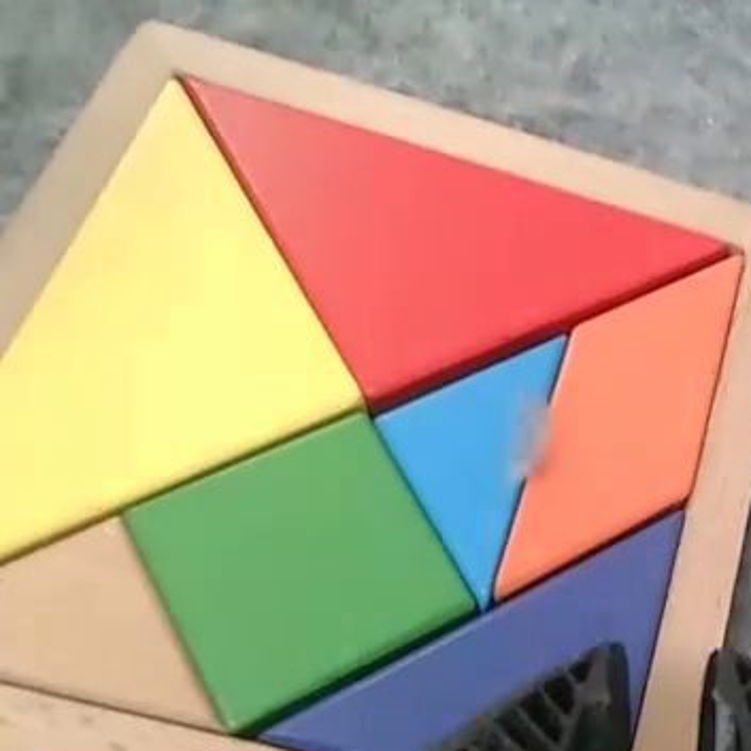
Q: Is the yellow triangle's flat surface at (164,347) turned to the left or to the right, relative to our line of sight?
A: left
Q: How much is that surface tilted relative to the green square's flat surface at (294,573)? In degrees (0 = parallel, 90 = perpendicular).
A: 4°
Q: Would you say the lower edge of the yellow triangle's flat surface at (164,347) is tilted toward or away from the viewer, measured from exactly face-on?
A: toward
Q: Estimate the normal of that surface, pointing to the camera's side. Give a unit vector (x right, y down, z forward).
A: (-0.12, -0.50, -0.86)
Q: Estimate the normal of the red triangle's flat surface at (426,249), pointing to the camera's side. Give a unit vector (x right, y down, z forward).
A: (-0.10, -0.49, -0.87)
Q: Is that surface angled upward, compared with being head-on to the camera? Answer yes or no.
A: yes
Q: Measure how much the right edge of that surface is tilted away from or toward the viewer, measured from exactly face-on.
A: toward by 3°
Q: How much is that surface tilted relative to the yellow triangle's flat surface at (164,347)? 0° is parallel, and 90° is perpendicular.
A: 1°
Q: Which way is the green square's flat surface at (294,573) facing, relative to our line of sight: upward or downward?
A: up
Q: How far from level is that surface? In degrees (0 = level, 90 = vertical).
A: 1°
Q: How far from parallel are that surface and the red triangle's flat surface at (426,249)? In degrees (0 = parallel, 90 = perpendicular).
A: 2°
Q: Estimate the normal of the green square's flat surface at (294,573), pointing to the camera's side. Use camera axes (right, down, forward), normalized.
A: (-0.10, -0.45, -0.89)
